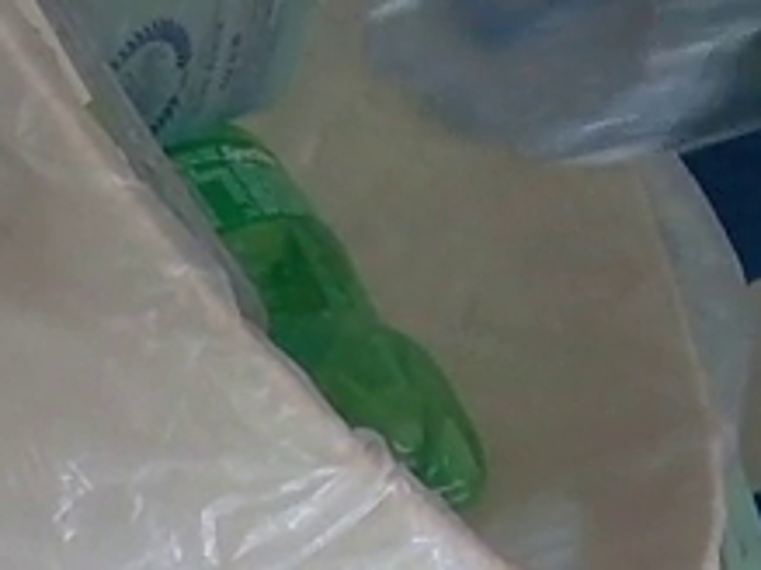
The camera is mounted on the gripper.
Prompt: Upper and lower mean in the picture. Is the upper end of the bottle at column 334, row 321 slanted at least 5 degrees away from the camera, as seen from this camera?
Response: yes

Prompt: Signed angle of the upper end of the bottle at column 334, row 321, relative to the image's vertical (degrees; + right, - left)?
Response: -37

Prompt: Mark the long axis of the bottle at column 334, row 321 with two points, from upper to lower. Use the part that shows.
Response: column 192, row 132 and column 471, row 504

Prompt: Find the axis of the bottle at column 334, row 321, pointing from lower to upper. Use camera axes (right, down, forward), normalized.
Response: (-0.57, -0.71, 0.41)

